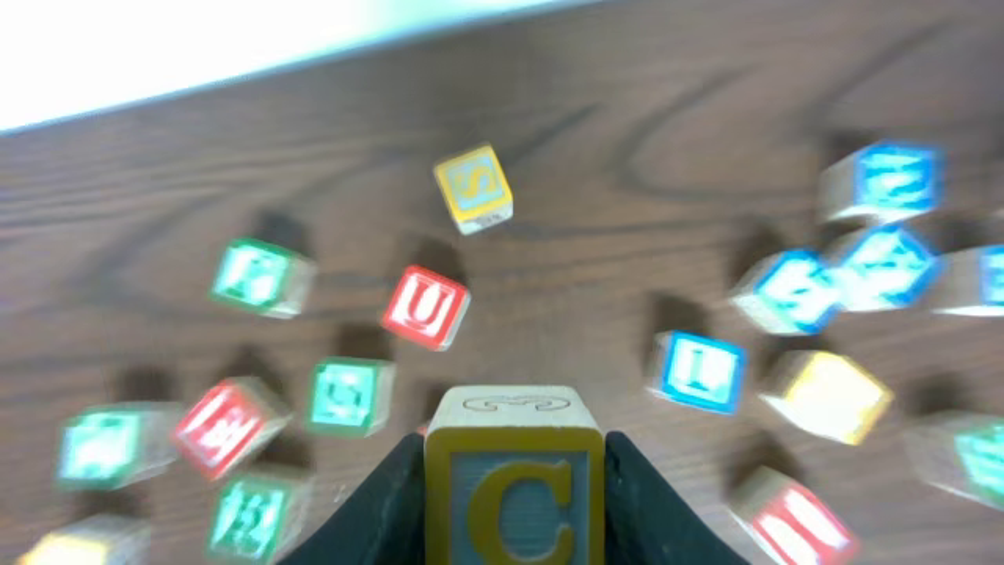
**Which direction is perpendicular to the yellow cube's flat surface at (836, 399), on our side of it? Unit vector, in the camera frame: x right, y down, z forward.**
(-0.03, -0.10, -0.99)

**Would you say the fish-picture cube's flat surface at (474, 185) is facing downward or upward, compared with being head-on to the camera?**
up

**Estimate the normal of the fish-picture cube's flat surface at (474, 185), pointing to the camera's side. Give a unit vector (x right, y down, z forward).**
(-0.03, -0.12, -0.99)

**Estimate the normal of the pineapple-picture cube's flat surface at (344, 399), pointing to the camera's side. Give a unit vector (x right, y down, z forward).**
(-0.05, -0.13, -0.99)

